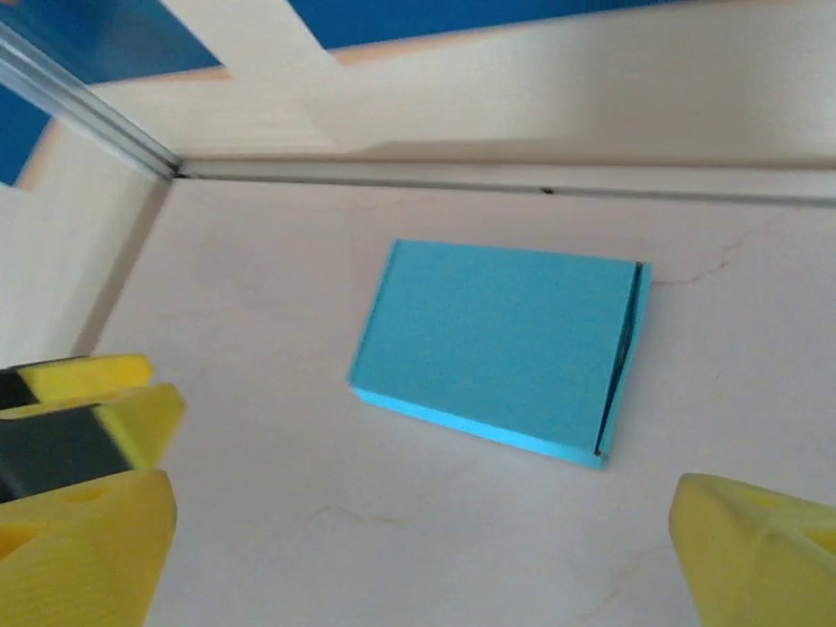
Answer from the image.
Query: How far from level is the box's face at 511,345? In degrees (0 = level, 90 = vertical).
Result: 0°
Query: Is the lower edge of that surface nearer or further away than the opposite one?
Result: nearer
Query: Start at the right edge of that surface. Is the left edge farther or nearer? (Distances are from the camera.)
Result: farther
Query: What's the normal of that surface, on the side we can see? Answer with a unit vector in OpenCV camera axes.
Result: [-0.44, -0.36, -0.82]
